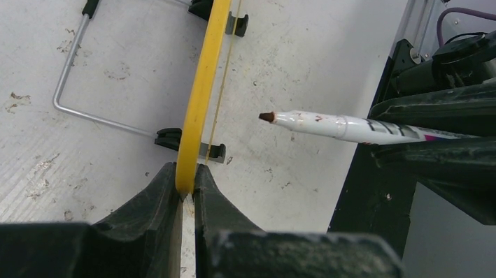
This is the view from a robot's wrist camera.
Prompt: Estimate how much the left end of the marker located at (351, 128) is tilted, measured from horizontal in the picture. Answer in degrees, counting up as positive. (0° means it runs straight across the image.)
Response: 6

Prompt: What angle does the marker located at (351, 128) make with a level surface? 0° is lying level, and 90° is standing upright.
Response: 12°

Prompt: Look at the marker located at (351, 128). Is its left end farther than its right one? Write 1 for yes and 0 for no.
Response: 0

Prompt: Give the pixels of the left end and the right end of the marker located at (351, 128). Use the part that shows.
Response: (258, 117) and (474, 142)

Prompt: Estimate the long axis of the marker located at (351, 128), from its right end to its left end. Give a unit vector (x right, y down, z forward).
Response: (-0.93, -0.09, -0.36)

